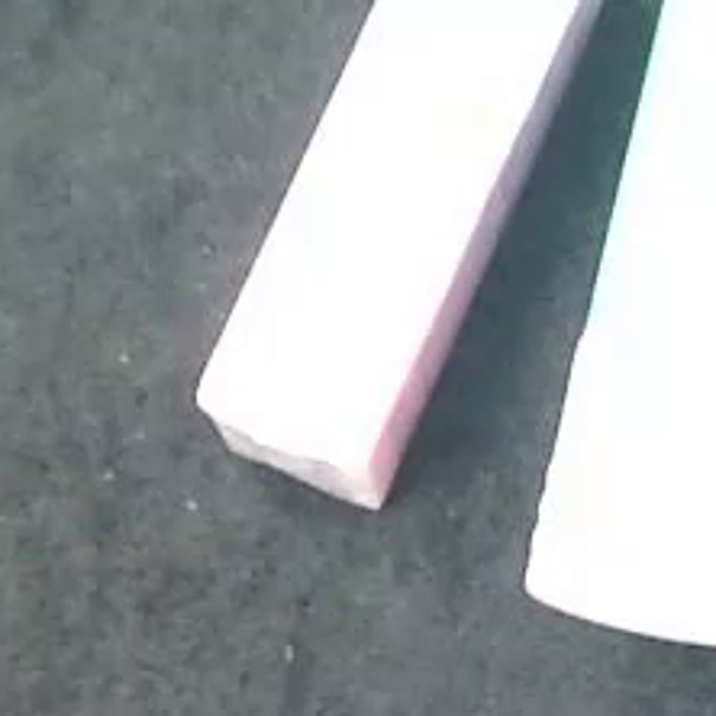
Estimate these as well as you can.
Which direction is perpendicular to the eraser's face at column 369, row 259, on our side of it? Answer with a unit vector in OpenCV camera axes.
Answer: (-0.15, -0.31, -0.94)
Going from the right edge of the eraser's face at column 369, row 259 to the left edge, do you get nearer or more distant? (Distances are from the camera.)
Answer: more distant
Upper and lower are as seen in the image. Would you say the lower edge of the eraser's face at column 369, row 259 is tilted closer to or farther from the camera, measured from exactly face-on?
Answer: closer to the camera
